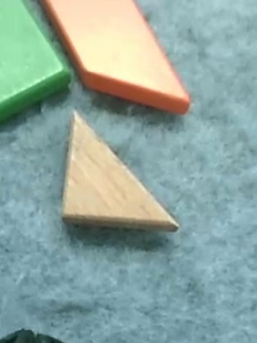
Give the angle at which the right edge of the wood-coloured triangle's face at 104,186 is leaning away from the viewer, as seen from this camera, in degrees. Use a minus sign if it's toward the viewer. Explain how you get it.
Normal (right, down, forward): [0.10, -0.39, -0.91]
Result: 4
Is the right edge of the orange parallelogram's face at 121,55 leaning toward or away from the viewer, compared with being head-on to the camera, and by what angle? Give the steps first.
Normal (right, down, forward): [0.11, -0.39, -0.91]
Result: away by 6 degrees
